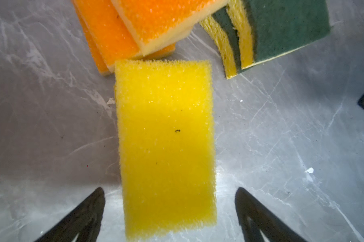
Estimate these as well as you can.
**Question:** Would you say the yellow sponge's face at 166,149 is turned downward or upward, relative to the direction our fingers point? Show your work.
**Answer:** Normal (right, down, forward): x=0.25, y=0.03, z=-0.97
Fingers: x=-0.09, y=-0.46, z=0.88
Result: Up.

